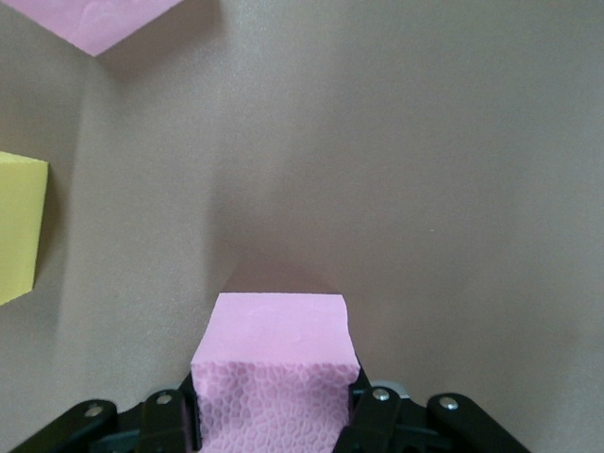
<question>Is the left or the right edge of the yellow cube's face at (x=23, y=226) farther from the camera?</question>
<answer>right</answer>
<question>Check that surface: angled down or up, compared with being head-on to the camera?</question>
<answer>down</answer>
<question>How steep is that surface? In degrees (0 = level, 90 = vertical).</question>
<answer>90 degrees</answer>
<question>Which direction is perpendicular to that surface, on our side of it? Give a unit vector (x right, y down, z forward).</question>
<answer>[0.98, 0.19, 0.08]</answer>
